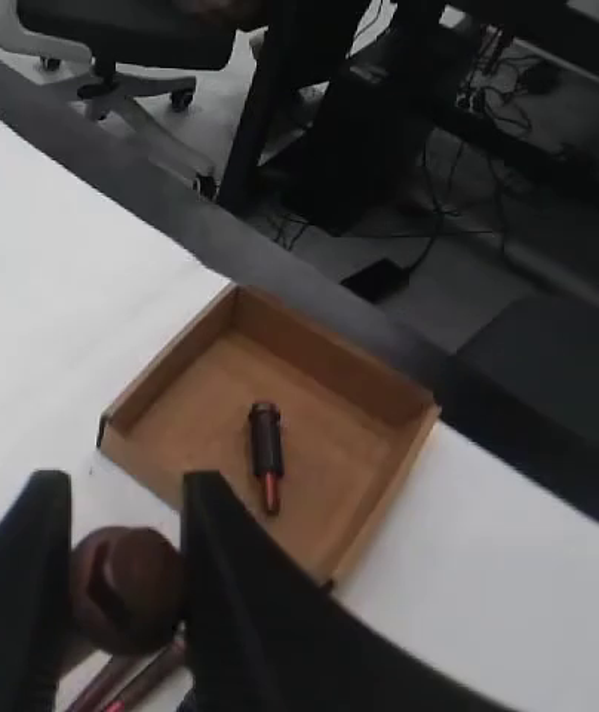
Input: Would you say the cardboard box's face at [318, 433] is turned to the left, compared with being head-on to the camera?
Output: no
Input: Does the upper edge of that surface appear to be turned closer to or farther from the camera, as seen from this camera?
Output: farther from the camera
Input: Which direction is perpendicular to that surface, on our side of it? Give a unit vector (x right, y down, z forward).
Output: x=0.32, y=-0.61, z=-0.73
